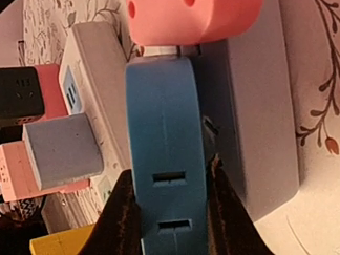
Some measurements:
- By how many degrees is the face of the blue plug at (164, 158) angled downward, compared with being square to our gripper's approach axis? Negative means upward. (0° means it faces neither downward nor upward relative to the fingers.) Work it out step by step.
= Normal (right, down, forward): x=-0.03, y=0.22, z=-0.98
Fingers: x=-0.01, y=-0.71, z=0.70
Result: -33
